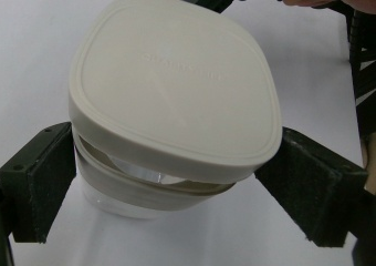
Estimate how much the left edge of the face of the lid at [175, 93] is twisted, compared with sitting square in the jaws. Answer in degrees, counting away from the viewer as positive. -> -11
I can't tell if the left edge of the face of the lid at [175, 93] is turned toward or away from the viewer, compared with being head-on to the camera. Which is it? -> toward
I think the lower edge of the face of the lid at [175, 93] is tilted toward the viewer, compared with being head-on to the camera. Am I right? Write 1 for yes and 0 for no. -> 1
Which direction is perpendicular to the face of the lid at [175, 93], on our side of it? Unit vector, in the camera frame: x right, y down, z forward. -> [0.35, -0.46, -0.82]
